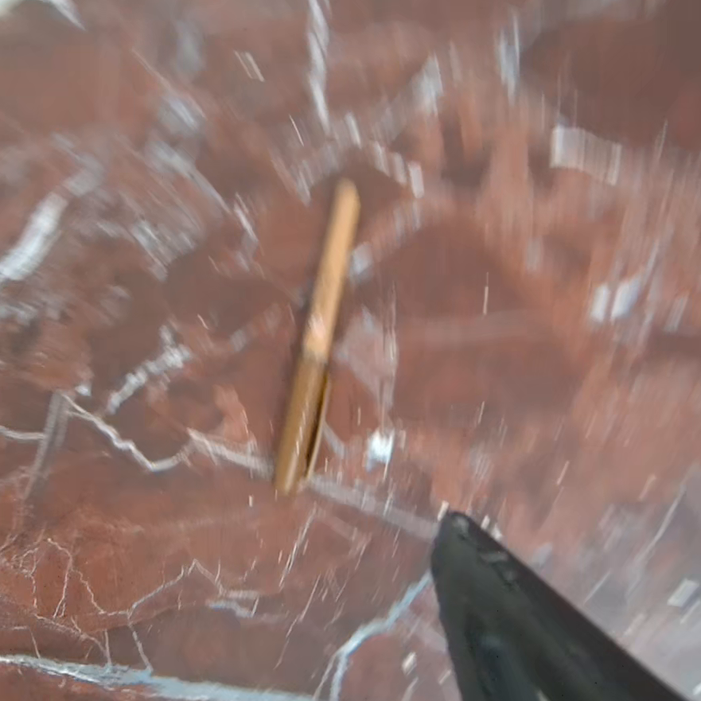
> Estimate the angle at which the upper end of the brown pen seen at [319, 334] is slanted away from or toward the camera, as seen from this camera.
Away by 6°.
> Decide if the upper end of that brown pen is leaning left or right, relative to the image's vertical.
Right.
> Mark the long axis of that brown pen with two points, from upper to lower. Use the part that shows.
[350, 180] and [286, 496]
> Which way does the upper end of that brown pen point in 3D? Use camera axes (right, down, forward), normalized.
[0.22, -0.97, 0.08]
